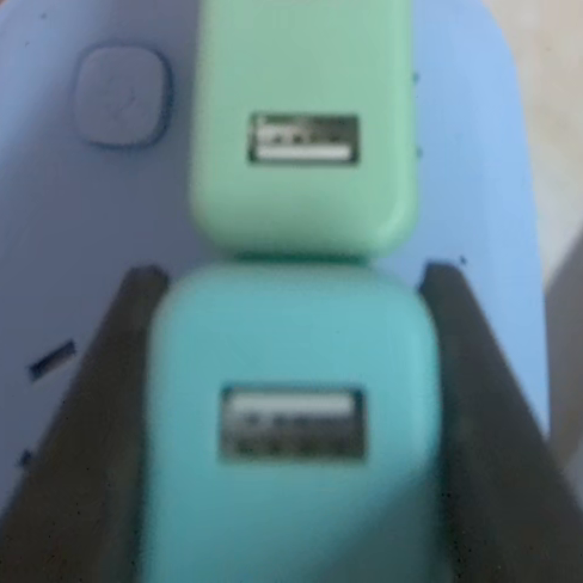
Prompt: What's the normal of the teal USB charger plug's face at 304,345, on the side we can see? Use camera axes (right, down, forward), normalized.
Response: x=0.00, y=0.12, z=-0.99

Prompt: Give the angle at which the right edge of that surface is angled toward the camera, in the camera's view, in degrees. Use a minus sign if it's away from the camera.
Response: -1

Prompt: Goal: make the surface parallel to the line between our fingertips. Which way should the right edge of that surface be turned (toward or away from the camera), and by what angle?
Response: turn it away from the camera by 1 degree

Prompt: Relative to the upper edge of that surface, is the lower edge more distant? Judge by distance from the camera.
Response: yes

